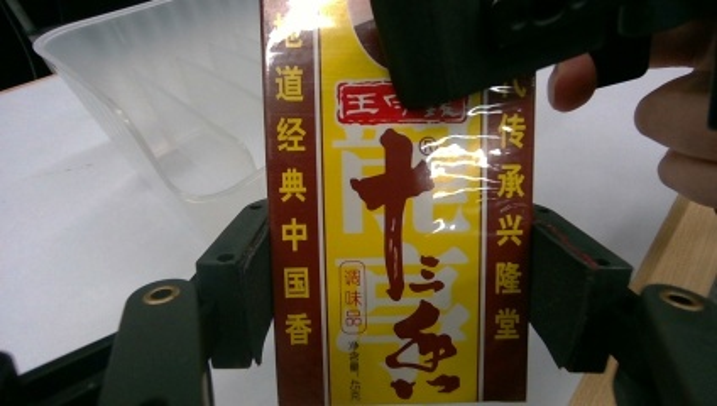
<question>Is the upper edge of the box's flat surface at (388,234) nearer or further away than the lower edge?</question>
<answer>Nearer</answer>
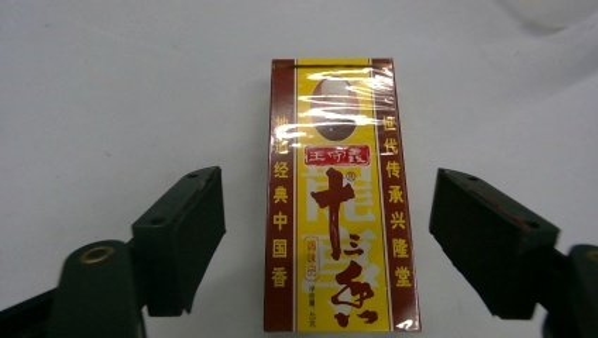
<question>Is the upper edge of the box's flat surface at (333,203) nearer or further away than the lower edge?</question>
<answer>Further away</answer>
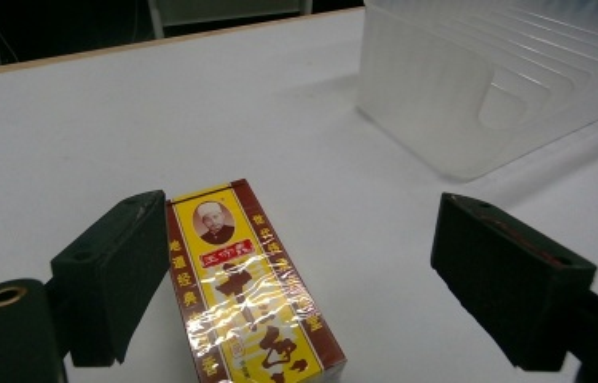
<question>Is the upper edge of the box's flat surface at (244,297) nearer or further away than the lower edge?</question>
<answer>Further away</answer>
